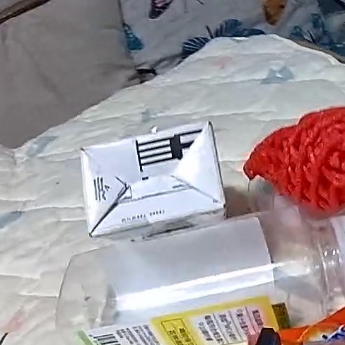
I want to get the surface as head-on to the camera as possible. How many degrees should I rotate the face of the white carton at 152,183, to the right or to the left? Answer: Turn it 10° to the right
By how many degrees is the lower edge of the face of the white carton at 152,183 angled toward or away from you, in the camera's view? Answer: 8° toward me
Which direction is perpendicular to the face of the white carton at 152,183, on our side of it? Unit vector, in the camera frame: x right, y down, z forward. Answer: [-0.12, -0.16, -0.98]
